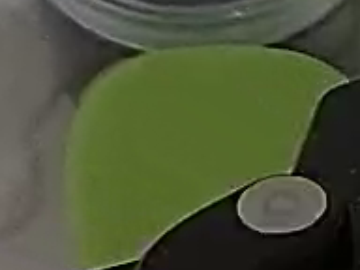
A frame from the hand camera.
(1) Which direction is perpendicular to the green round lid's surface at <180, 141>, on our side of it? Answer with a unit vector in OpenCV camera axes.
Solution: (-0.07, -0.45, -0.89)
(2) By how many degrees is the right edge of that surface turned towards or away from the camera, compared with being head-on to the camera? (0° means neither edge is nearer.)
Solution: Towards the camera by 4 degrees.
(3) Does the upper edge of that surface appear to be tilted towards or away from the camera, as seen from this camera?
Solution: Away from the camera.
